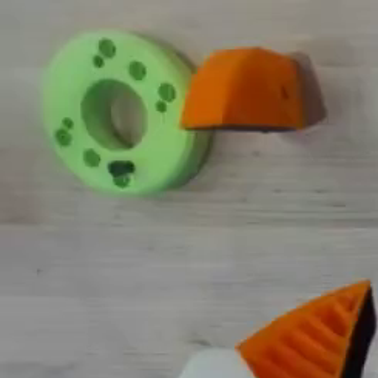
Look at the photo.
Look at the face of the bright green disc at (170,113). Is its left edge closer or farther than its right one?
farther
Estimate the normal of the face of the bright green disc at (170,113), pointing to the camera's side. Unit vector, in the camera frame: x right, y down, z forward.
x=-0.55, y=0.10, z=-0.83
